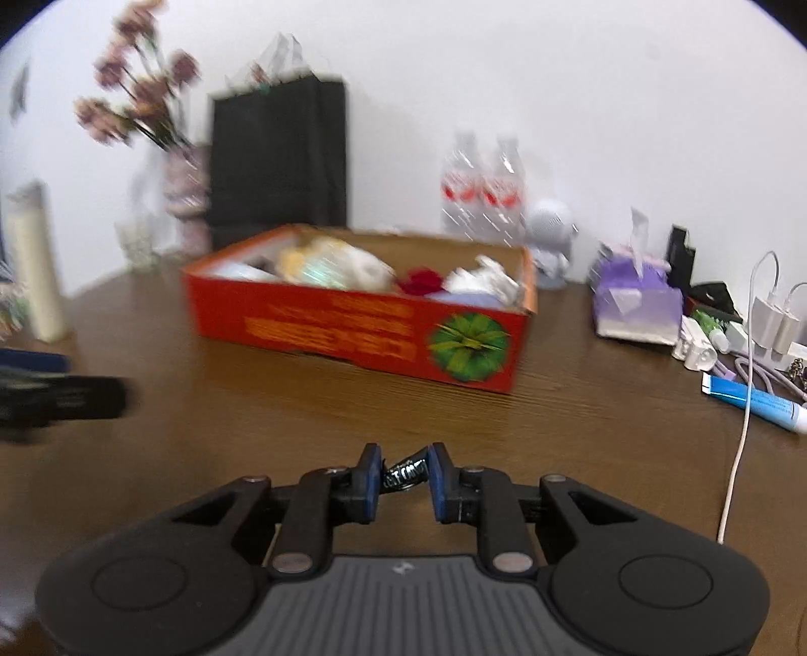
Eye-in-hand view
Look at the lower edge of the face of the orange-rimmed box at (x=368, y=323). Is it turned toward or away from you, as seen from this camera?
away from me
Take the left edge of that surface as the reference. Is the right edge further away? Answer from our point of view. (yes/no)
no
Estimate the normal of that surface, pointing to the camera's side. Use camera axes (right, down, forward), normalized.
x=-0.29, y=0.45, z=-0.85
